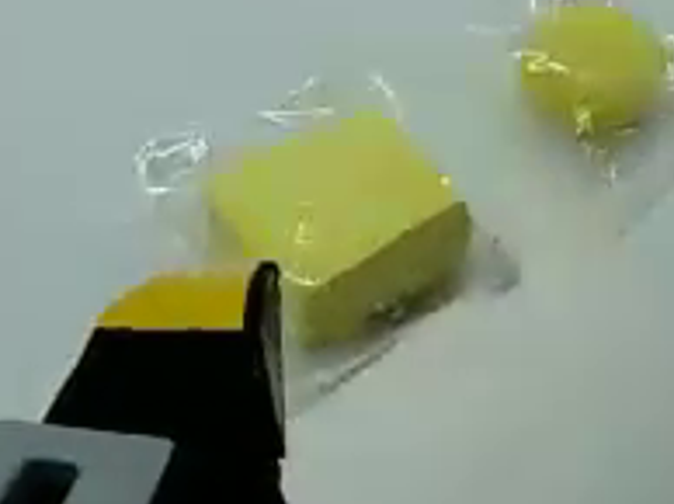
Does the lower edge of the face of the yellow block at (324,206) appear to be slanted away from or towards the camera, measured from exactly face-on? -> Towards.
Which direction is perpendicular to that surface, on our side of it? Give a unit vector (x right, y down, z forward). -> (-0.01, -0.58, -0.81)
